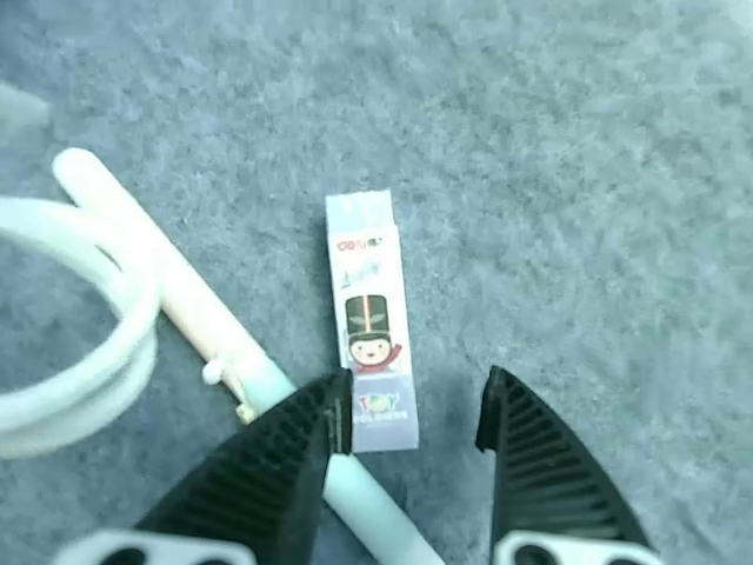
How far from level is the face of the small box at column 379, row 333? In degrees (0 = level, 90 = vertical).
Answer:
3°
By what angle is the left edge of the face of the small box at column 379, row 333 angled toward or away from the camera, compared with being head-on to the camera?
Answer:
3° away
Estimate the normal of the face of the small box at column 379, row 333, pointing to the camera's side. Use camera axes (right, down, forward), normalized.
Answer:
x=-0.06, y=0.01, z=-1.00
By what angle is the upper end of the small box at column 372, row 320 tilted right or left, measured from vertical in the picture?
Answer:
8° left
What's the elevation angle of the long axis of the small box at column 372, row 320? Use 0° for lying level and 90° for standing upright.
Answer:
2°
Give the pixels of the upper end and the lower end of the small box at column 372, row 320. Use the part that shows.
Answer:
column 353, row 192 and column 392, row 451
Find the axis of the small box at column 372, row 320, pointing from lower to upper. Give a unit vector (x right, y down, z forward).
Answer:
x=-0.15, y=-0.99, z=0.01
